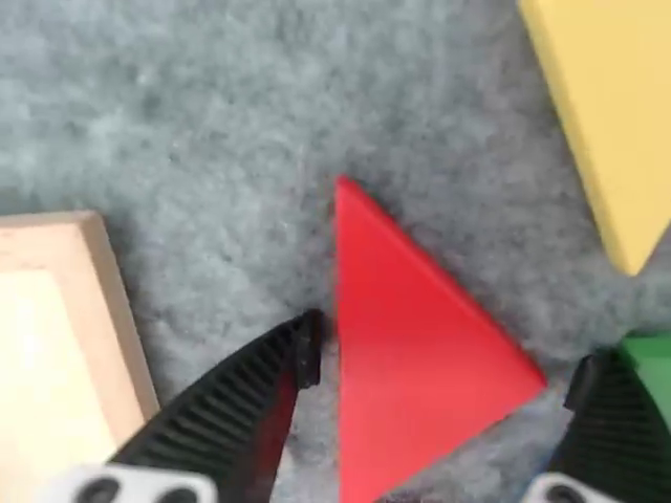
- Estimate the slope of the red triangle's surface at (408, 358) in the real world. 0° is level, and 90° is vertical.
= 2 degrees.
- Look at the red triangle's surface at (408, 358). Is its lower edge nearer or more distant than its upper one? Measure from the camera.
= More distant.
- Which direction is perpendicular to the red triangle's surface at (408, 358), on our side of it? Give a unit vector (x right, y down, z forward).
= x=-0.06, y=0.38, z=-0.92
